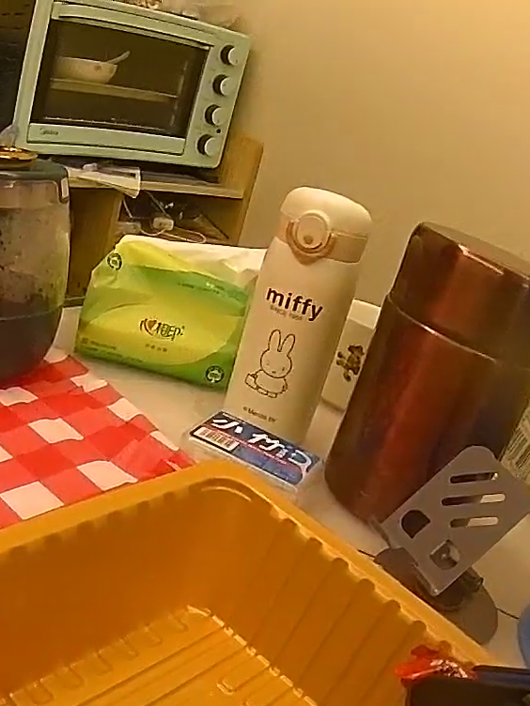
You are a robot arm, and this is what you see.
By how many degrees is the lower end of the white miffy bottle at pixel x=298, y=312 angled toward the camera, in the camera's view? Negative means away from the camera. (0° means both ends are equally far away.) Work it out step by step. Ends: lower x=261, y=431; upper x=333, y=193
Axis, upper to lower (right, down, forward): (-0.27, 0.90, 0.35)
Result: -17
